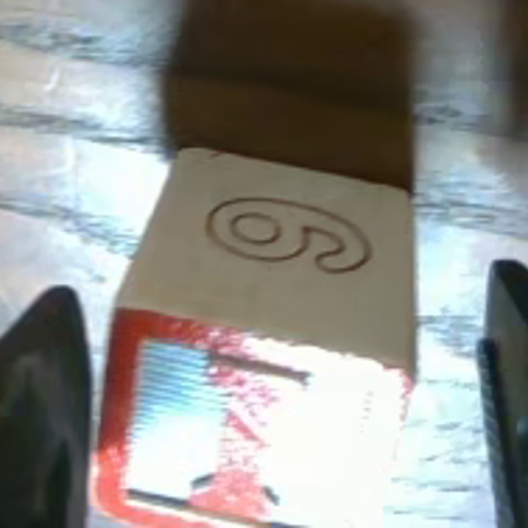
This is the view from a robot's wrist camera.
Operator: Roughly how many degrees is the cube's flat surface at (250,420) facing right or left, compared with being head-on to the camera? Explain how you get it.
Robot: Normal (right, down, forward): (-0.08, 0.52, -0.85)
Result: Left by 7 deg
